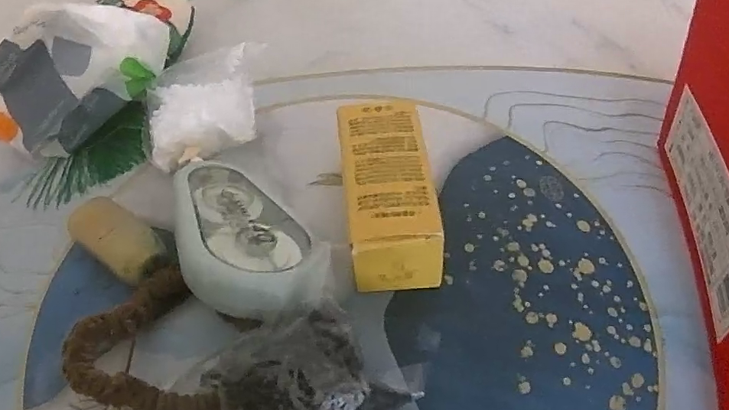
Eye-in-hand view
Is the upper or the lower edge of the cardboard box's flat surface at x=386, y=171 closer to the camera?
The lower edge
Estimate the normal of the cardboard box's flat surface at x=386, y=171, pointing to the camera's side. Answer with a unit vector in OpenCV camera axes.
(-0.07, -0.65, -0.75)
